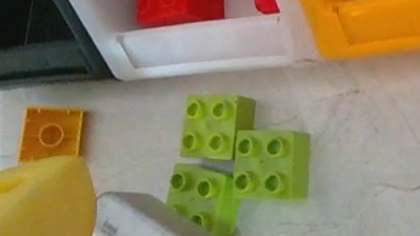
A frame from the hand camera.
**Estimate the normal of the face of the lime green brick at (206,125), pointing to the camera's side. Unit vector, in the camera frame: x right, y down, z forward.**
x=-0.52, y=-0.13, z=-0.84

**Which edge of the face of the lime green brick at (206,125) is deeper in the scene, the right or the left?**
Left

